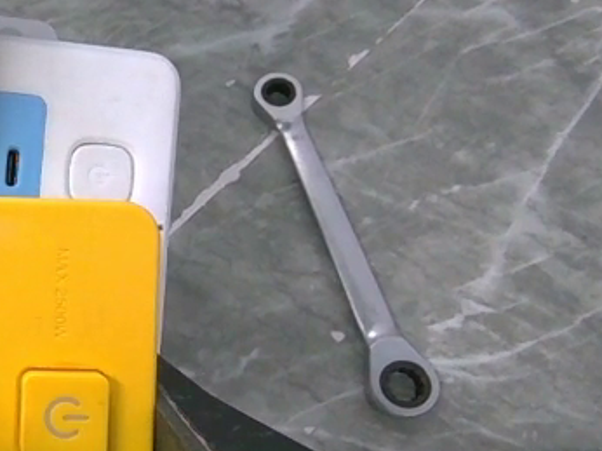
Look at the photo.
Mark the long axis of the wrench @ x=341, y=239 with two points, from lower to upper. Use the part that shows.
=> x=417, y=416 and x=269, y=74
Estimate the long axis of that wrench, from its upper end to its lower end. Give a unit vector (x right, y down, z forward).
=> (0.35, 0.88, -0.31)
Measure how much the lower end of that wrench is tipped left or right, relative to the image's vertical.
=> 23° right
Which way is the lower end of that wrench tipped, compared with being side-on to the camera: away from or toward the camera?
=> toward
